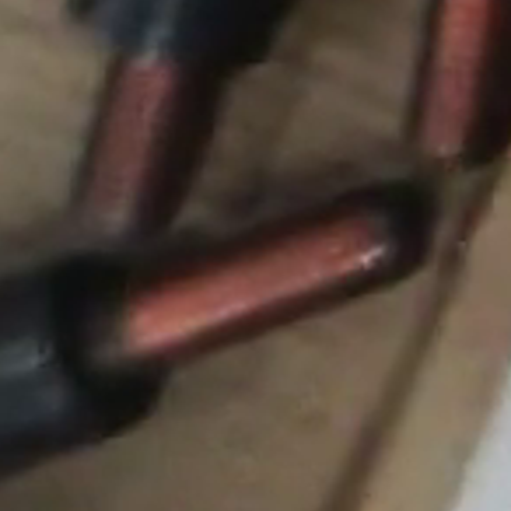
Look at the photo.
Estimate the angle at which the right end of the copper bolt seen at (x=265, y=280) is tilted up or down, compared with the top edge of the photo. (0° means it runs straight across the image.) 21° up
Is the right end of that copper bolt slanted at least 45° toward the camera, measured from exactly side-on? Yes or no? no
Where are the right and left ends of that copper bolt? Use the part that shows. (x=431, y=215) and (x=85, y=350)
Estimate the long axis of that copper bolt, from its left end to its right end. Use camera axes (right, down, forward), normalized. [0.86, -0.30, -0.42]
